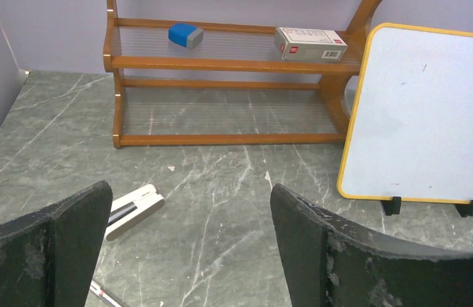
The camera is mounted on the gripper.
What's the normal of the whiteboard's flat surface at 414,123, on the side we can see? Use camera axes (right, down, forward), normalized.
x=0.21, y=0.24, z=-0.95

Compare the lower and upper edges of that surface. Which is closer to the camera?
Upper

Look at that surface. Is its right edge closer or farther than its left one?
Farther

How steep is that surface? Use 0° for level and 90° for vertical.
53 degrees

